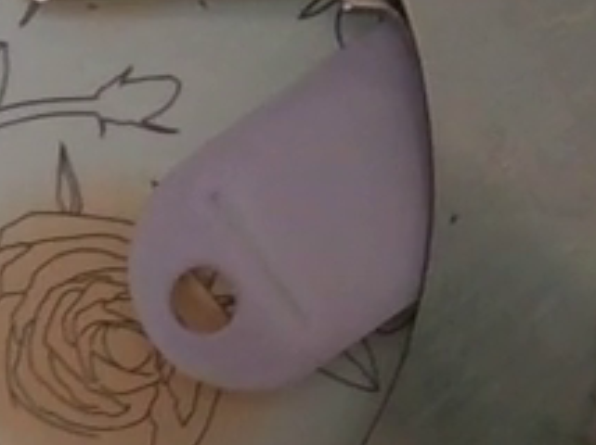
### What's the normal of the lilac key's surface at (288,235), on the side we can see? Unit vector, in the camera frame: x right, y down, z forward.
(0.20, -0.09, -0.98)

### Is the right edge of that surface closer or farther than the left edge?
farther

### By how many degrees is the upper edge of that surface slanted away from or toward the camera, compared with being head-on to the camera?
5° away

